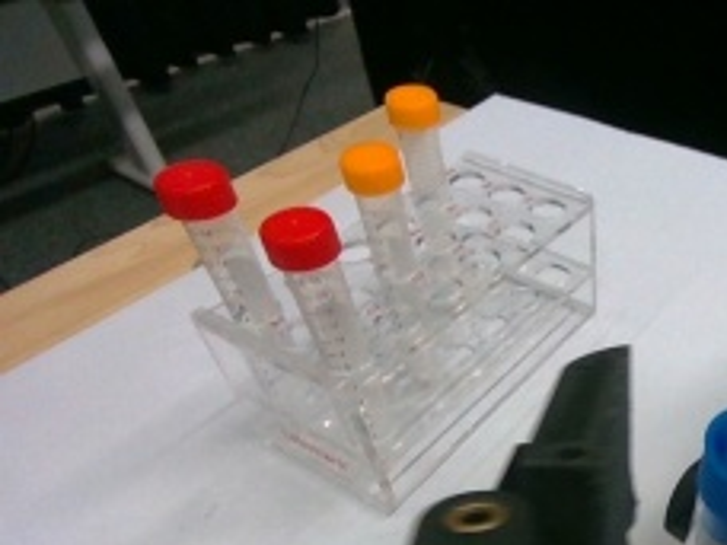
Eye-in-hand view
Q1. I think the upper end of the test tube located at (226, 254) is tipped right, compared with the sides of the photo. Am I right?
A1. Nope.

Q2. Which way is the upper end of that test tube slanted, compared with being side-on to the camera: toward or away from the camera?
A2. Toward.

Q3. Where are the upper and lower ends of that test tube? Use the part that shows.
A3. (180, 161) and (268, 340)

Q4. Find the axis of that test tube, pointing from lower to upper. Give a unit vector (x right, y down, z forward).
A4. (-0.20, -0.75, -0.63)

